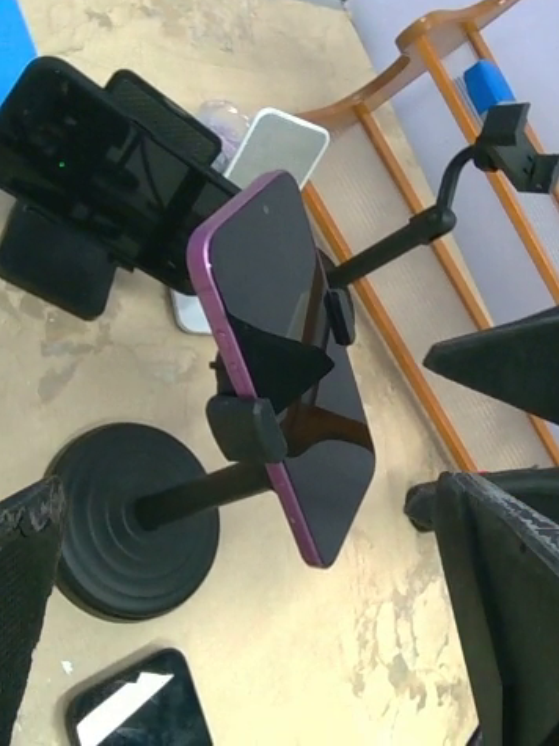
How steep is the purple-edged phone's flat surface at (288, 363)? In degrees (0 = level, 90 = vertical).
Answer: 24 degrees
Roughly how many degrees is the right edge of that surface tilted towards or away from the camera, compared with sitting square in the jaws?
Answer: Away by 62 degrees
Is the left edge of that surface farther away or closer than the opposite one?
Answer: Closer
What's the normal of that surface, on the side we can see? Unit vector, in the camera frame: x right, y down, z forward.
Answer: [0.87, -0.02, -0.49]
